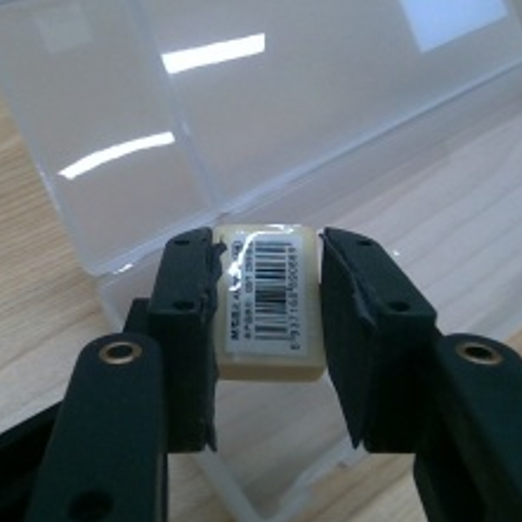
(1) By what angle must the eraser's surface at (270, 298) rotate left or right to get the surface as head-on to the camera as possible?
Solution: Turn it 6° left
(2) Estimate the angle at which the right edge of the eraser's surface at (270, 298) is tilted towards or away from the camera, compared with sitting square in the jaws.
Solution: 1° away
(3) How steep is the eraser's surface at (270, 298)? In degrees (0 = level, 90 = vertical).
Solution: 6°
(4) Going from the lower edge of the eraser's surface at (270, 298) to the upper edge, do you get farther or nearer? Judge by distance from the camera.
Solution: Farther
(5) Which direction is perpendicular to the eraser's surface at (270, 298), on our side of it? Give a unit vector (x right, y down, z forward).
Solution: x=0.08, y=-0.51, z=-0.86
